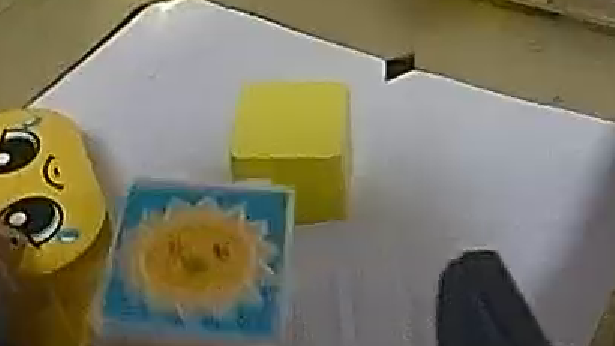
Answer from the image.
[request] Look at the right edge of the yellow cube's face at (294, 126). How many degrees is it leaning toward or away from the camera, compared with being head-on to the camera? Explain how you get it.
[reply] Normal (right, down, forward): (-0.02, -0.67, -0.74)
Result: 2° toward the camera
